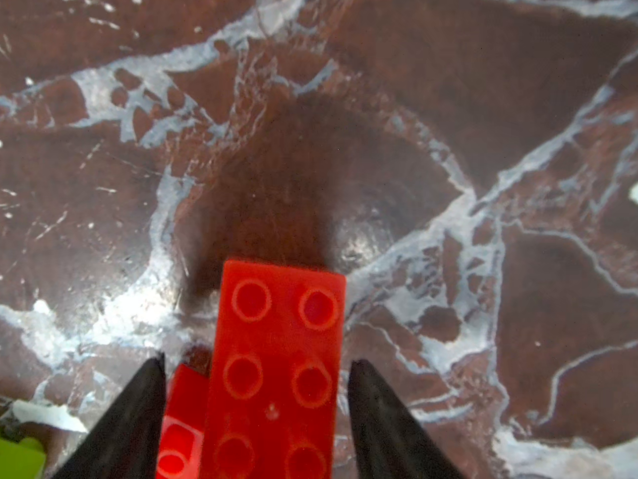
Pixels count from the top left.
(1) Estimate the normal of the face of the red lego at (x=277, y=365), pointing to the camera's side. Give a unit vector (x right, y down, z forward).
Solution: [0.17, 0.04, -0.98]
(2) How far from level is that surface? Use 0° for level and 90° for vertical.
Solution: 21 degrees.
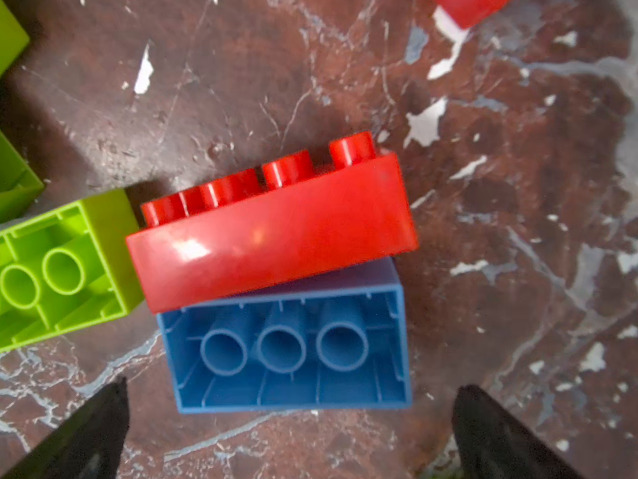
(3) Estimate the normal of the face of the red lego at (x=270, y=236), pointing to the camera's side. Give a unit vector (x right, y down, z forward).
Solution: [-0.06, 0.30, -0.95]
